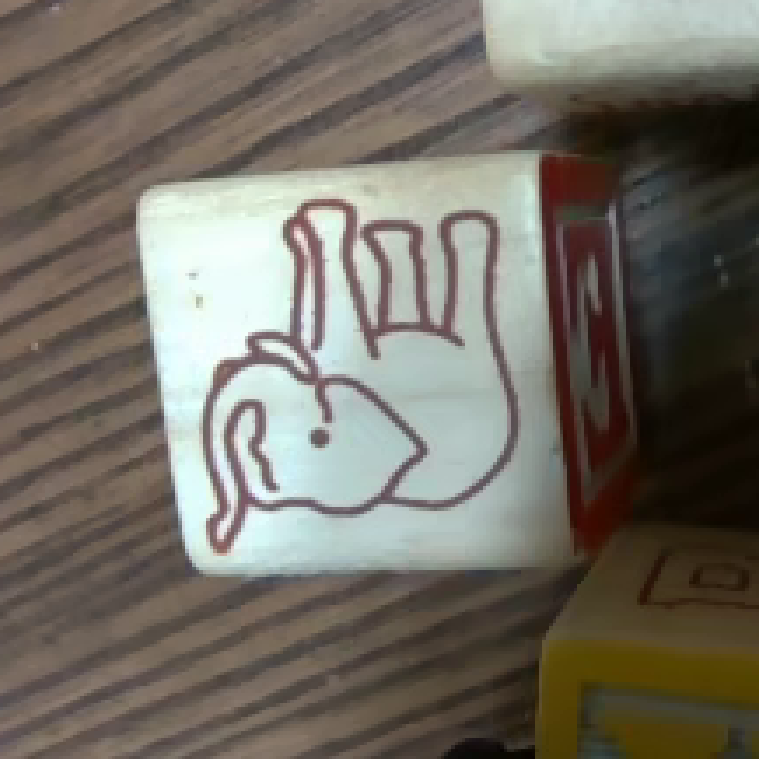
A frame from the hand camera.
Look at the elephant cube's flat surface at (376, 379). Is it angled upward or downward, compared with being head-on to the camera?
Down.
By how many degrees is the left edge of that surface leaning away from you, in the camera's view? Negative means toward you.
23
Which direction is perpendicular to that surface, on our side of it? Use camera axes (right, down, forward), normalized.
(-0.39, 0.14, -0.91)
